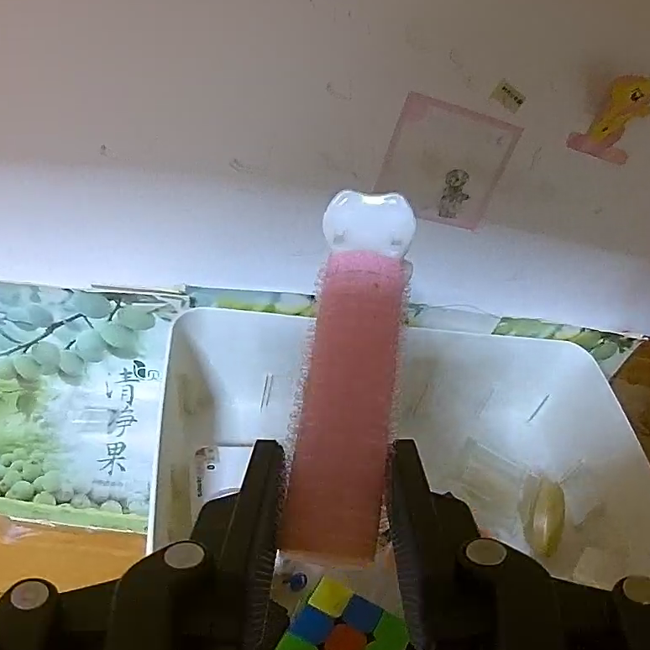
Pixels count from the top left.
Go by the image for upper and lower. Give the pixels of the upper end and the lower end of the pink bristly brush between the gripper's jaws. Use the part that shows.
(378,191) and (320,560)

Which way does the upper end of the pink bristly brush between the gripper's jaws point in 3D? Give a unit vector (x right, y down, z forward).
[0.16, -0.76, 0.64]

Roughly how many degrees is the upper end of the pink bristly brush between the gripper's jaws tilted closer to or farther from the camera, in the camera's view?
40° farther from the camera

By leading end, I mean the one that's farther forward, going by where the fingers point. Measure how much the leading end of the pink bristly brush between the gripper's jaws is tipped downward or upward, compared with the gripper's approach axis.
34° upward

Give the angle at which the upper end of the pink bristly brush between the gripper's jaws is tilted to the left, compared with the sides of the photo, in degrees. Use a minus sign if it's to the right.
-9

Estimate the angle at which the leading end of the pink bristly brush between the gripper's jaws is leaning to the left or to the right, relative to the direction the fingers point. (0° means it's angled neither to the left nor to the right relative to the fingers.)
11° to the right

